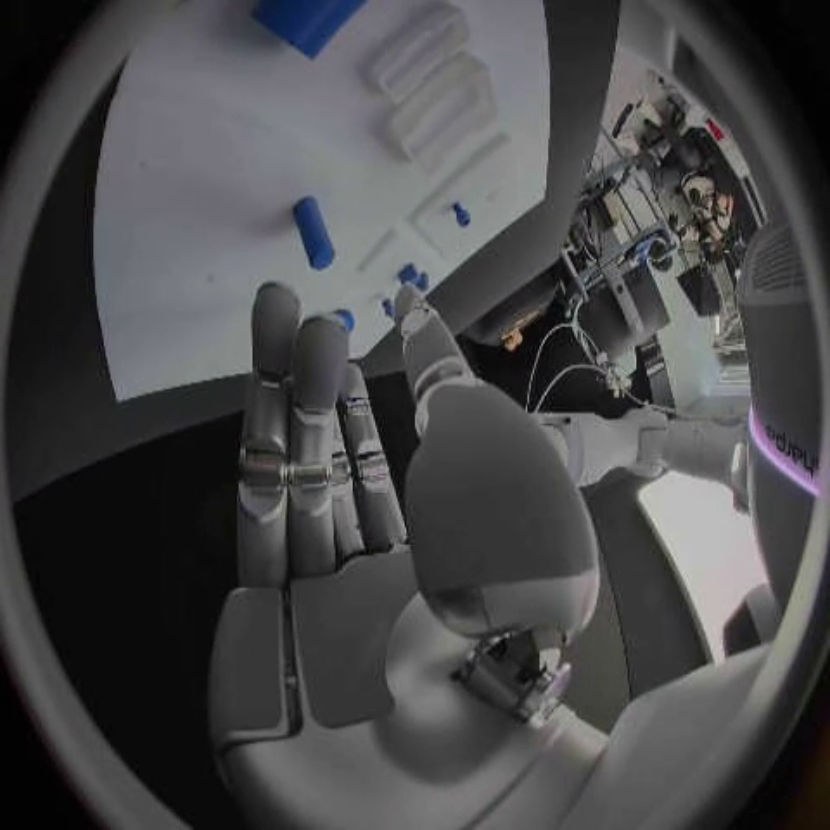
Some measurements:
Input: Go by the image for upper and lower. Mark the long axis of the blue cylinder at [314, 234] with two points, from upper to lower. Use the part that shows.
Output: [301, 199] and [326, 267]
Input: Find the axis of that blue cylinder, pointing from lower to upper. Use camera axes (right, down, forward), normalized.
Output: [-0.46, -0.89, 0.02]
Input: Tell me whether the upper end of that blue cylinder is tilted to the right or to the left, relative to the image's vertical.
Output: left
